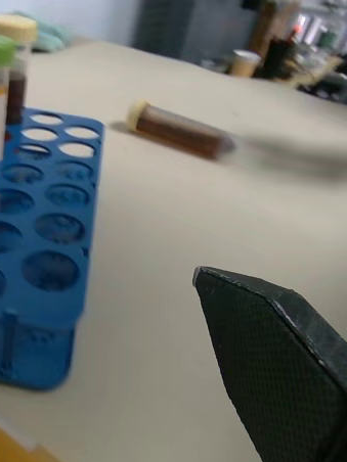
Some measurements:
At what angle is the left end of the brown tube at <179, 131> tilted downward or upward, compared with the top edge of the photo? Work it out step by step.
Ends: left <129, 113>; right <231, 150>
Result: upward by 20 degrees
